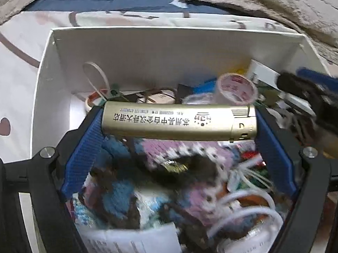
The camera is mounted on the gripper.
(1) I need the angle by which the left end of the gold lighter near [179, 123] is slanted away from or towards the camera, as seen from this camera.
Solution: 3 degrees away
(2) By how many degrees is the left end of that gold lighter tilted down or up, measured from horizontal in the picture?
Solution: 2 degrees up
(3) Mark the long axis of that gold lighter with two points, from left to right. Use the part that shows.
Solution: [102, 117] and [256, 123]
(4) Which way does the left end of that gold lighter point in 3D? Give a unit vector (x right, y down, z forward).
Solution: (-0.99, -0.05, 0.09)
